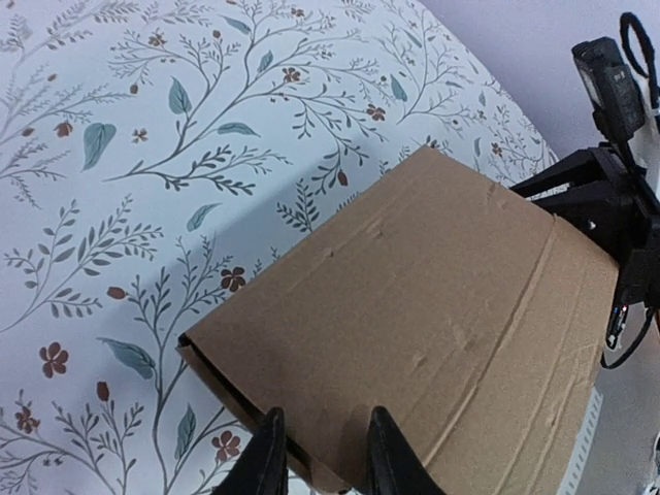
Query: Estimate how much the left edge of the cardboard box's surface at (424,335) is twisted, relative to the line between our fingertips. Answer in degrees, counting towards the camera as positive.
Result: 3
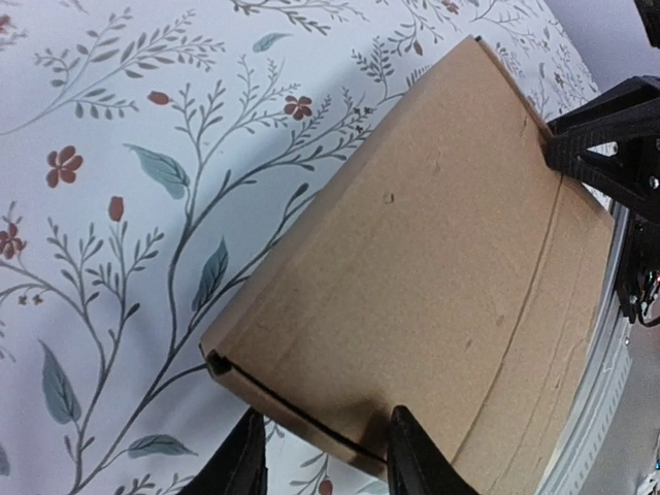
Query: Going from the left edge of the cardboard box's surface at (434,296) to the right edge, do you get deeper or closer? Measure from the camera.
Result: deeper
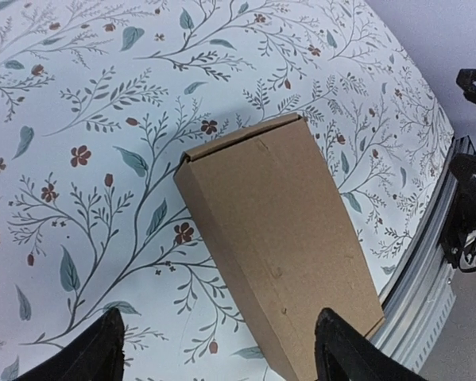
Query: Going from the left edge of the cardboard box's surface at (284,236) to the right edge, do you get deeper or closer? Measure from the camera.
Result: deeper
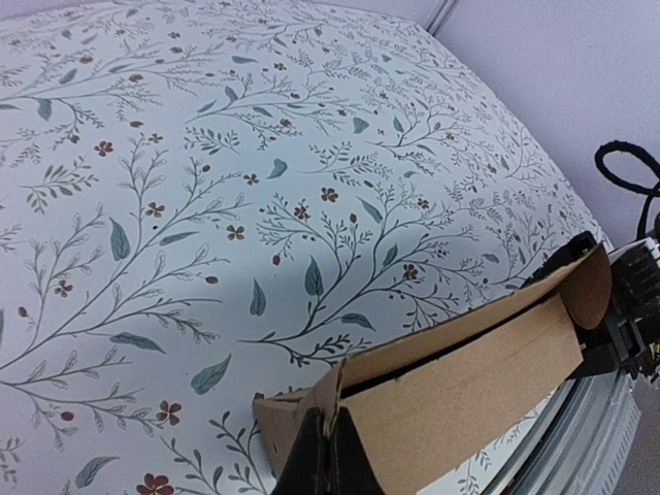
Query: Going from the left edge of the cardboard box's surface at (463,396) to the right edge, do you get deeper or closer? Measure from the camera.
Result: deeper
